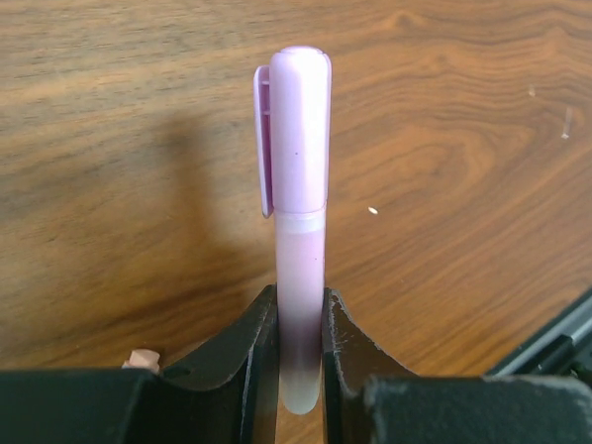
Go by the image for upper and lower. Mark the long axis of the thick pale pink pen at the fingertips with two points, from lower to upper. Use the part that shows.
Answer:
(305,413) and (287,47)
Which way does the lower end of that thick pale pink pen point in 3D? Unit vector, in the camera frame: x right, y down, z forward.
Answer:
x=0.04, y=0.92, z=0.39
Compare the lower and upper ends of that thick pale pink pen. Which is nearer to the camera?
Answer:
the upper end
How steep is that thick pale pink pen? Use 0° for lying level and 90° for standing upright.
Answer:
10 degrees
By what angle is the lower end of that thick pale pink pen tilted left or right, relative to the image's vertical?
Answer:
3 degrees right
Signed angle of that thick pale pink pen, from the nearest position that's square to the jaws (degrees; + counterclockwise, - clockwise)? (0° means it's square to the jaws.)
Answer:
2
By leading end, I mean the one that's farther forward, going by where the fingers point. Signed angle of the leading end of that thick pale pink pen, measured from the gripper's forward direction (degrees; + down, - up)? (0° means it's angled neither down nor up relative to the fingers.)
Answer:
-67
